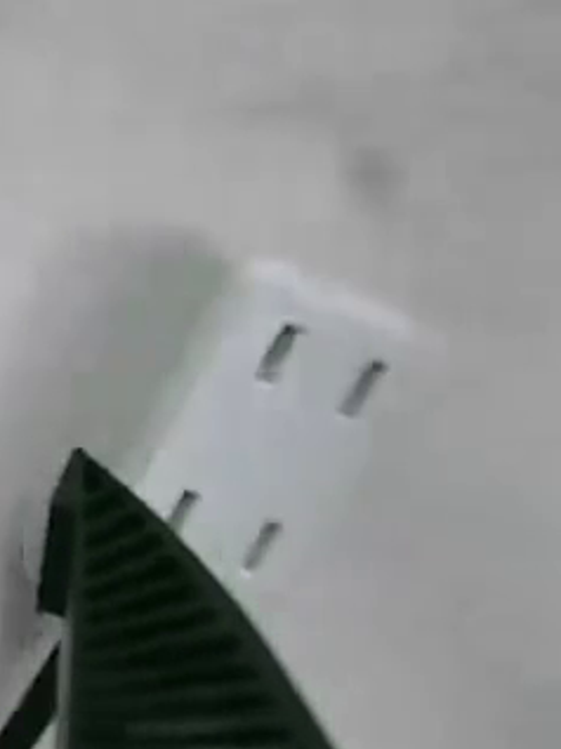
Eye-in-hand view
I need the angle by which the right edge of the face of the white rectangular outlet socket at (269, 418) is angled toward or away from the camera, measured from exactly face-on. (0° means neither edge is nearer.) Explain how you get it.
Normal (right, down, forward): (0.33, 0.36, -0.87)
Result: 20 degrees away

